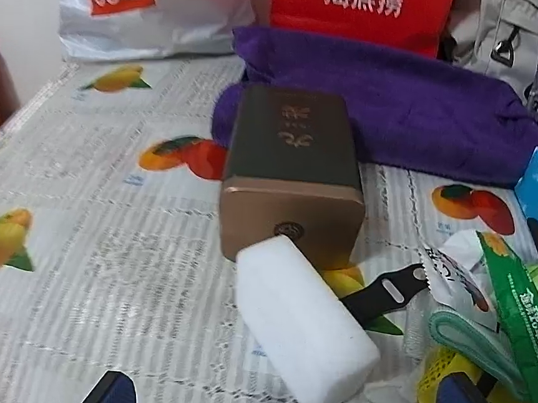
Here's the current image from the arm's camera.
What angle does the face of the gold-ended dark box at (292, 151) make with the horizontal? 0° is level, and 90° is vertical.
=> 1°.
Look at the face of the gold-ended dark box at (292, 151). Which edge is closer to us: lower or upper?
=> Lower.
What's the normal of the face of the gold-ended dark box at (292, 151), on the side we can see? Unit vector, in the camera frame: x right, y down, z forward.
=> [0.05, -0.70, -0.71]
